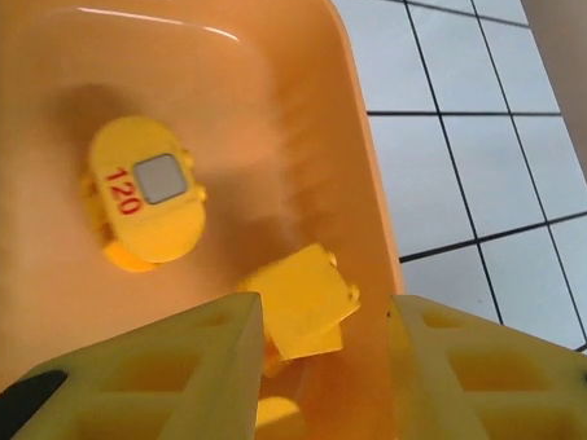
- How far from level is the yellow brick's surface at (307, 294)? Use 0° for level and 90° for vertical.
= 21°
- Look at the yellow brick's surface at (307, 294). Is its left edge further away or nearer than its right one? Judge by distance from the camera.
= nearer
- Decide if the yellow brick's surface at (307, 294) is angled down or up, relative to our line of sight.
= up
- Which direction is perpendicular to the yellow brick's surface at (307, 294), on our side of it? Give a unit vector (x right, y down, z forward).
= (0.24, -0.41, -0.88)
